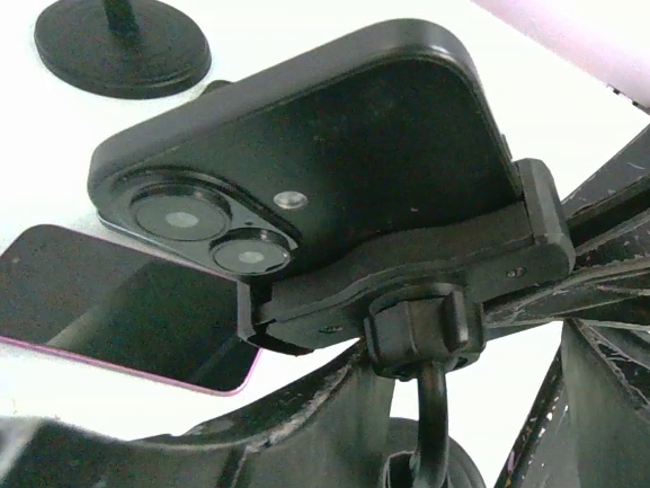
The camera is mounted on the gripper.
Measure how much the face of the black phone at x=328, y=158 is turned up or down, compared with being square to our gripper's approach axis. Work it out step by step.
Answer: Normal (right, down, forward): [0.00, 0.82, -0.57]
Fingers: [0.20, -0.74, 0.65]
Result: Down by 9 deg
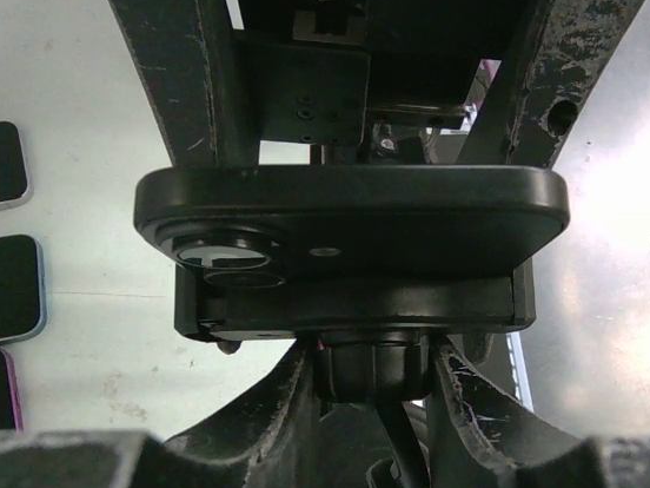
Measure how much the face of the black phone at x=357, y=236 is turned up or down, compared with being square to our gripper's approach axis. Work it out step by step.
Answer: Normal (right, down, forward): [-0.01, 0.93, -0.36]
Fingers: [0.08, -0.73, 0.68]
Result: Down by 22 deg
